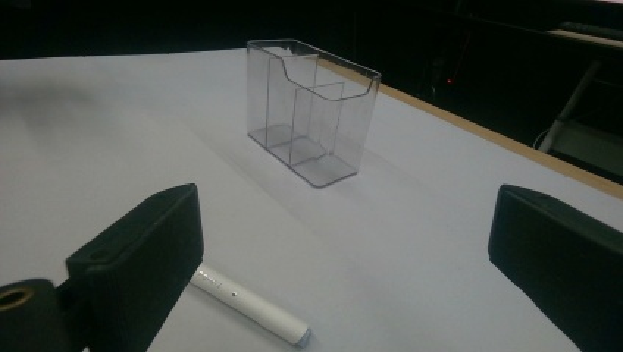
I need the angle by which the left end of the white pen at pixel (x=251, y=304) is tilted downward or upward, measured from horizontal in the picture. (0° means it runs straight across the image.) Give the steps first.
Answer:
Ends: left (x=195, y=272); right (x=309, y=337)
Result: up by 30°
